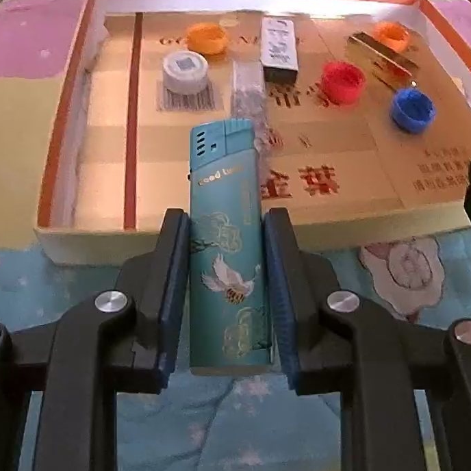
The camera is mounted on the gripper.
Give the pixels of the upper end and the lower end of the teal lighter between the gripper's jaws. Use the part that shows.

x=221, y=119 and x=231, y=375

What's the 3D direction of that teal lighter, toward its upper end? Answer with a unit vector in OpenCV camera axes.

[-0.05, -0.93, 0.35]

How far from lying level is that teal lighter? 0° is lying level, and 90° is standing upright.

9°.

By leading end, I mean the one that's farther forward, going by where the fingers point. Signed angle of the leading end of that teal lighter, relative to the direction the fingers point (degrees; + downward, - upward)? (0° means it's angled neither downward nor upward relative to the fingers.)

-37

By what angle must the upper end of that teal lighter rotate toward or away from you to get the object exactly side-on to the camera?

Turn it toward me by 21°.

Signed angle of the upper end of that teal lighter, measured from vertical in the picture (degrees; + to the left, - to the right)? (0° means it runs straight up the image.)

2

